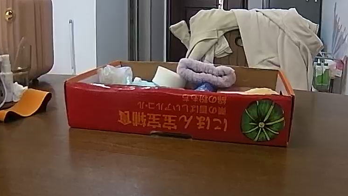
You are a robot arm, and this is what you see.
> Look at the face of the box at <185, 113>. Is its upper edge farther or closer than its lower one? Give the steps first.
Normal (right, down, forward): [-0.22, 0.27, -0.94]
Result: closer
